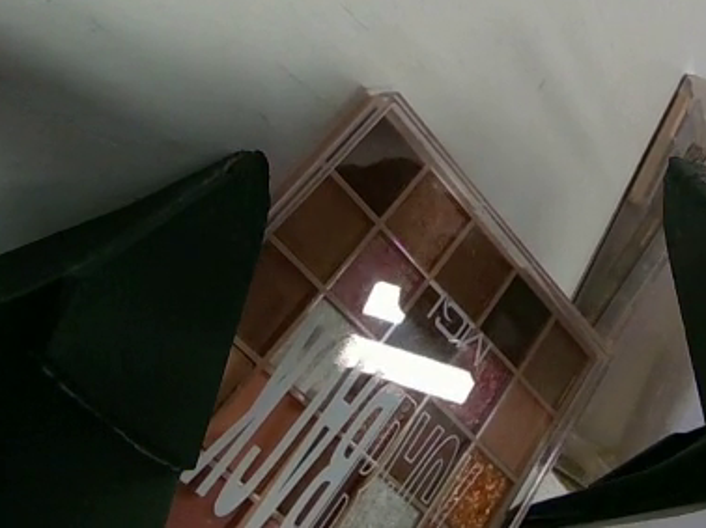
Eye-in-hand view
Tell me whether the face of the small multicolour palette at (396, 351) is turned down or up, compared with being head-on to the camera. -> Down
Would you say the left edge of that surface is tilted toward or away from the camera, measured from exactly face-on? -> Toward
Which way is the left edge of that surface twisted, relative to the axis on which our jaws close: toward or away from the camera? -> Toward
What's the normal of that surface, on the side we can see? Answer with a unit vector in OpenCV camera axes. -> (0.50, 0.12, -0.86)
